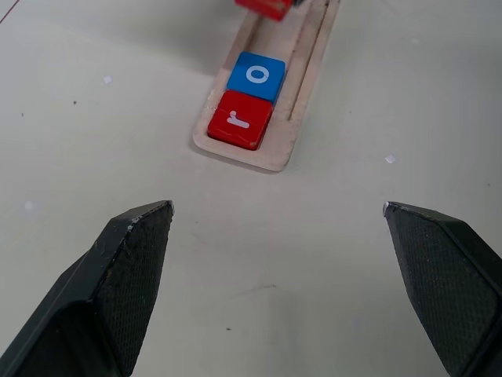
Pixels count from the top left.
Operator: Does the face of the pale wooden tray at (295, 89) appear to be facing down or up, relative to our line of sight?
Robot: up
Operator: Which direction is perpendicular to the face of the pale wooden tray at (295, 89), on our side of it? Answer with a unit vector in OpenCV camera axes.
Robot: x=-0.02, y=-0.34, z=-0.94
